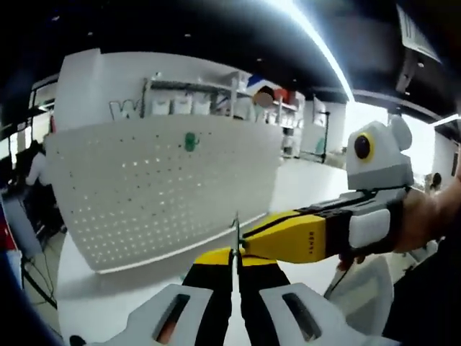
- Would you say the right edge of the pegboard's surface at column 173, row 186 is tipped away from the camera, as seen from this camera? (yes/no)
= Yes
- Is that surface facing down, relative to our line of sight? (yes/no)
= Yes
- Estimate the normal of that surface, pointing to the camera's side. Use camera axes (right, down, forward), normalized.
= [0.63, 0.27, -0.73]
